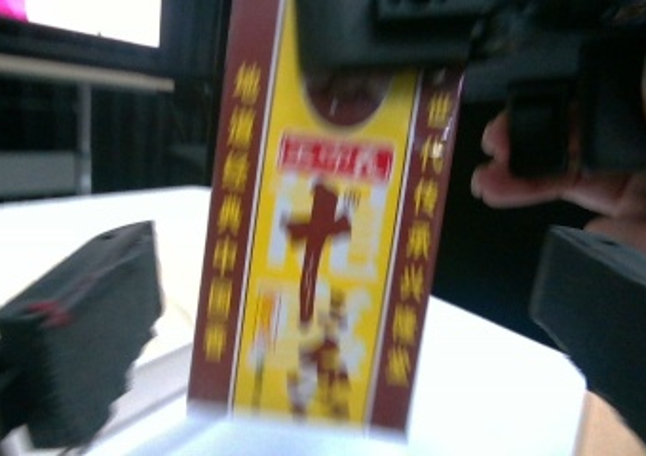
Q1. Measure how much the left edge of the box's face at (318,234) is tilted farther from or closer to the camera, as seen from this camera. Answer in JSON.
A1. {"direction": "farther", "degrees": 2}

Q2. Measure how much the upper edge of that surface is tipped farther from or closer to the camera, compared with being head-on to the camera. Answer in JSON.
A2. {"direction": "closer", "degrees": 5}

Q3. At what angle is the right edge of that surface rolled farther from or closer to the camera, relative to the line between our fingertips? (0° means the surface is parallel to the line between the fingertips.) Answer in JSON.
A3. {"direction": "closer", "degrees": 3}

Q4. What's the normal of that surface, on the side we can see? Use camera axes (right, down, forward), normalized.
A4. x=-0.02, y=0.06, z=-1.00

